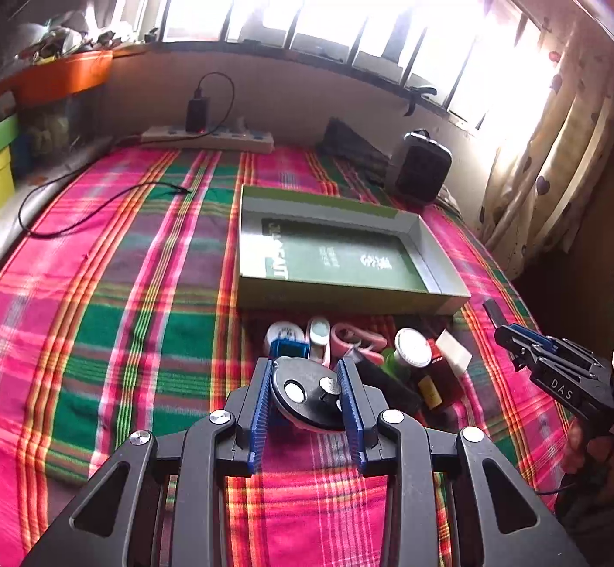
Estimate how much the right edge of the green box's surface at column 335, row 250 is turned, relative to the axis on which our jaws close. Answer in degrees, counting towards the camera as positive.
-14

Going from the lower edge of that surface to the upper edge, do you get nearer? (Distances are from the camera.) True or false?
False.

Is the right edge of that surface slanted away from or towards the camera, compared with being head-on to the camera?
Away.

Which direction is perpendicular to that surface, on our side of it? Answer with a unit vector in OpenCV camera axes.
[0.27, -0.67, -0.70]

